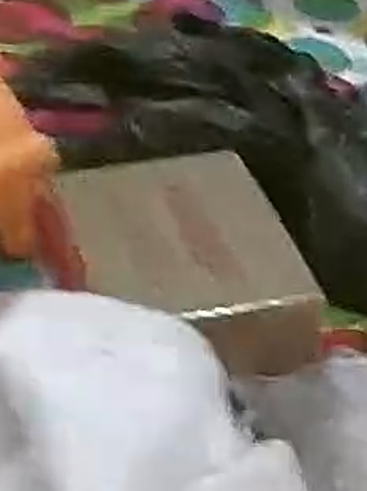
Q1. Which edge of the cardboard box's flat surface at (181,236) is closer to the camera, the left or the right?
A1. left

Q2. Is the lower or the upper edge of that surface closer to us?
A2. lower

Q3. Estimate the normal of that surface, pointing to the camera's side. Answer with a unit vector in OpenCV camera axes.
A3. x=0.10, y=-0.75, z=-0.65

